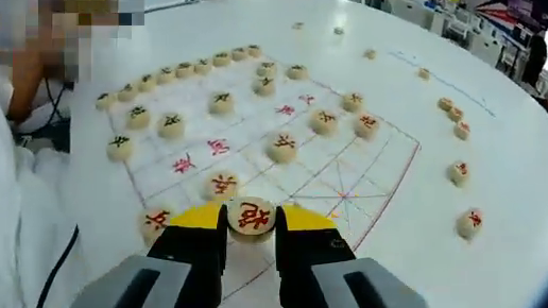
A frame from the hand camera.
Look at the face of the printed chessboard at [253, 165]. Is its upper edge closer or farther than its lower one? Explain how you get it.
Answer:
Normal (right, down, forward): (0.10, -0.65, -0.75)
Result: farther
